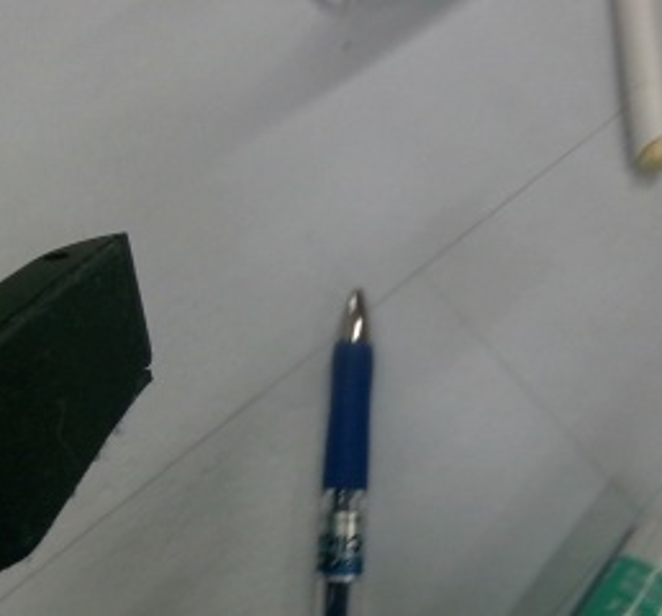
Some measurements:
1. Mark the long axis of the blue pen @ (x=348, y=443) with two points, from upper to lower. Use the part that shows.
(x=356, y=291) and (x=339, y=615)
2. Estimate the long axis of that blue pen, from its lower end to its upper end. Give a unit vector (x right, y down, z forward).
x=0.07, y=-0.93, z=0.37
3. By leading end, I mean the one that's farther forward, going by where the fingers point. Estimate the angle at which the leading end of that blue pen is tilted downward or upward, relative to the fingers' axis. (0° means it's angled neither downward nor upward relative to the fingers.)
51 degrees up
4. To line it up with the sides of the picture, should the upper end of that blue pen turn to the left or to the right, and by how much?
turn it 3 degrees left
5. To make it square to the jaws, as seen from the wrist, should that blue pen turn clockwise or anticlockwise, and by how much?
turn it 2 degrees anticlockwise
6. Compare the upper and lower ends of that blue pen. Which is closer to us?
lower
